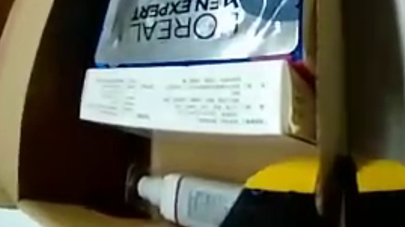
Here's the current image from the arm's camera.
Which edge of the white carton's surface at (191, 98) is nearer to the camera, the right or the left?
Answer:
right
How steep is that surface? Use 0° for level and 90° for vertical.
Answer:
1 deg
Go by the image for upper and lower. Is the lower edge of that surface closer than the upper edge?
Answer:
yep
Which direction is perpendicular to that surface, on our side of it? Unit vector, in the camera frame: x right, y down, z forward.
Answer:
x=-0.54, y=-0.22, z=-0.82
